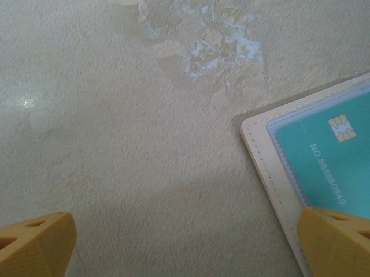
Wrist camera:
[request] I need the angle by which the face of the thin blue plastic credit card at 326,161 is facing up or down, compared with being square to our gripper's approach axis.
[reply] up by 38 deg
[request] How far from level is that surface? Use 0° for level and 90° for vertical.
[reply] 4 deg
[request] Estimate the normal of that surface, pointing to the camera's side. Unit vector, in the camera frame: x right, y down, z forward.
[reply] (-0.11, -0.20, -0.97)
